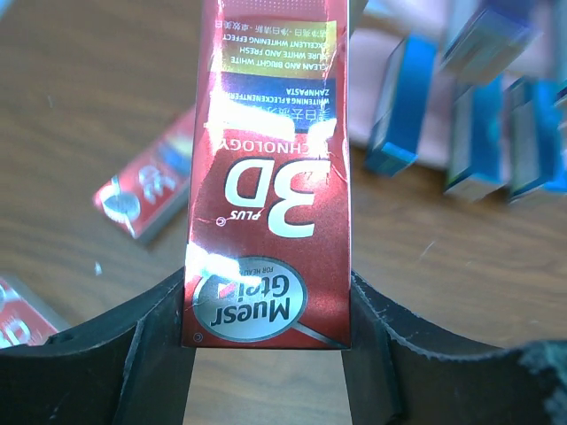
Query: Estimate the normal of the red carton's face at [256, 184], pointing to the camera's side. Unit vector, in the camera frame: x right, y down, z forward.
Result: (0.07, -0.19, -0.98)
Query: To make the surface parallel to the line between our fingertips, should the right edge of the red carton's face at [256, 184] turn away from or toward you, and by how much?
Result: Turn it toward me by 4 degrees.
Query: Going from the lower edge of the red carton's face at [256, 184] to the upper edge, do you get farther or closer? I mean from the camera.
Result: Farther.
